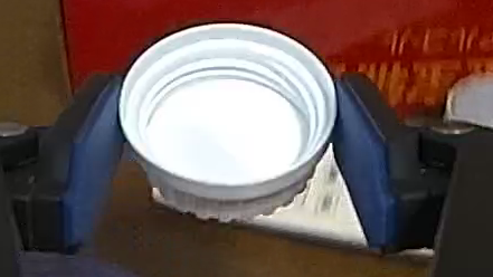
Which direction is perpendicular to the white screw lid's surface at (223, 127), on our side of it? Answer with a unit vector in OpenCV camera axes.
x=0.01, y=-0.50, z=-0.87

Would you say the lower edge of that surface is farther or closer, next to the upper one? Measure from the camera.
closer

